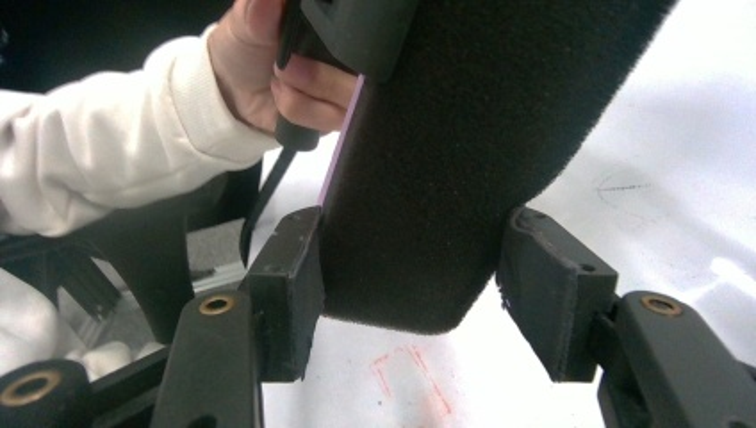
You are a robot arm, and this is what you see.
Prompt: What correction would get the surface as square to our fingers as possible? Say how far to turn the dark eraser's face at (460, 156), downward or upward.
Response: Turn it 10° up

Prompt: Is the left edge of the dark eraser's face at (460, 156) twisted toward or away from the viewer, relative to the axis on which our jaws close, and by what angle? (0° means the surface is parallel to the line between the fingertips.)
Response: 1° away

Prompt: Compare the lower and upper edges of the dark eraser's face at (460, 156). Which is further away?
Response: Lower

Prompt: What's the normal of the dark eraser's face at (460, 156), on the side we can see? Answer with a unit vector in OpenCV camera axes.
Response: [-0.02, 0.47, -0.88]

